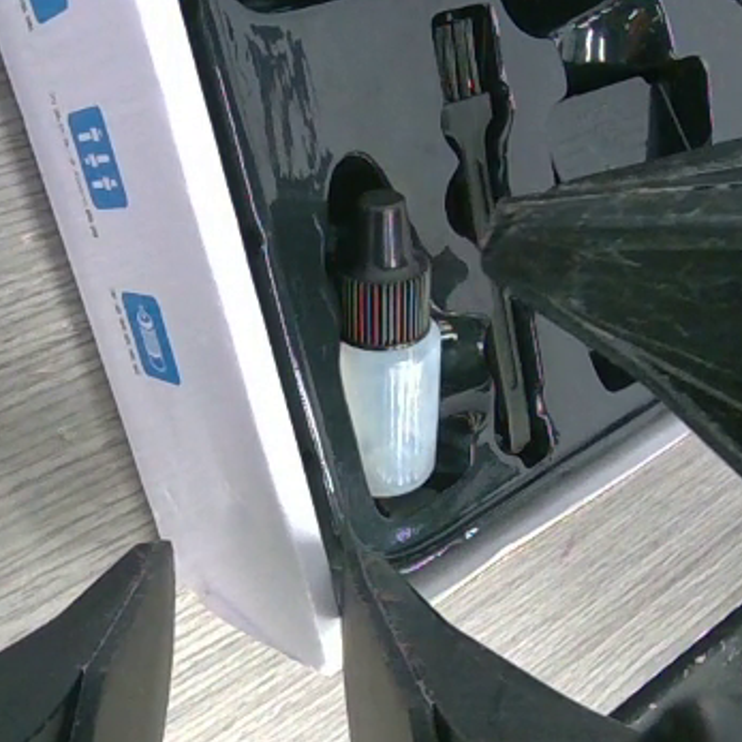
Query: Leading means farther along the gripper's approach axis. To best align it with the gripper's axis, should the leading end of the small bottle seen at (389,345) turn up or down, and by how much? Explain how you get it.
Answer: Ends: upper (378,189); lower (400,496)
Axis, lower to upper (right, down, forward): x=-0.08, y=-0.94, z=-0.33
Fingers: x=-0.08, y=-0.71, z=0.70
Result: Turn it 64° down.
